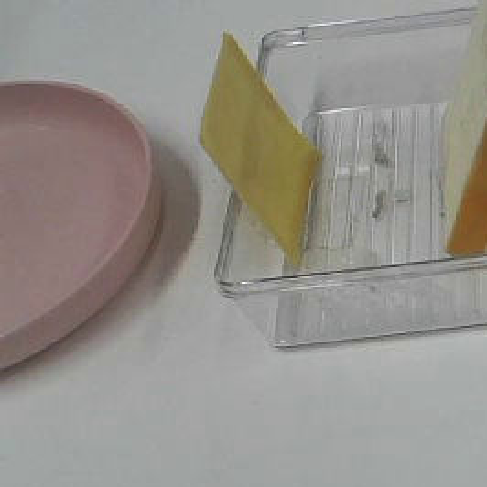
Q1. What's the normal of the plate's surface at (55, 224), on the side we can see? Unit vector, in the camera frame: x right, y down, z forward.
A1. x=-0.35, y=-0.67, z=-0.65

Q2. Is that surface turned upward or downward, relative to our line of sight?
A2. Up.

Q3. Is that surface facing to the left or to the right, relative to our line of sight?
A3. Left.

